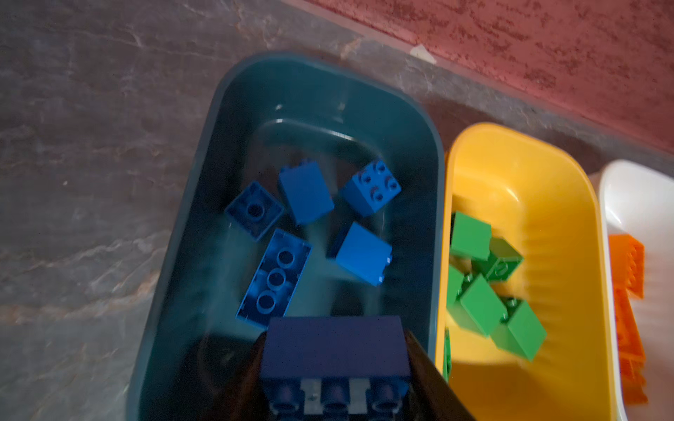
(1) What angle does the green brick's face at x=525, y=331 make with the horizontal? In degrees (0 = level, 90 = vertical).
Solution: 3 degrees
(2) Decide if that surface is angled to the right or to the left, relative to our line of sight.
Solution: Right
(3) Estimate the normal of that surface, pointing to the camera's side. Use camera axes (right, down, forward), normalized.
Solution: [0.30, -0.14, -0.94]
